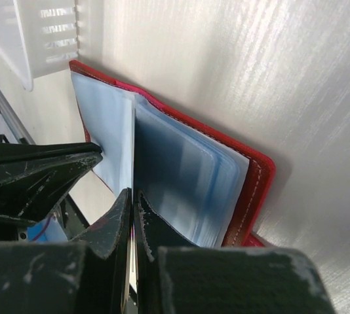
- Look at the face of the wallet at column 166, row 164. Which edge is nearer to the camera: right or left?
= The right edge
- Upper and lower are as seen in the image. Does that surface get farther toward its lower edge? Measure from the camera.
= Yes
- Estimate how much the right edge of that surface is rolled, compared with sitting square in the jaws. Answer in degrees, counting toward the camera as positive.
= 53
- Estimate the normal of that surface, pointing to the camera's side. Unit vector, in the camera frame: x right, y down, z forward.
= [-0.72, 0.36, -0.59]
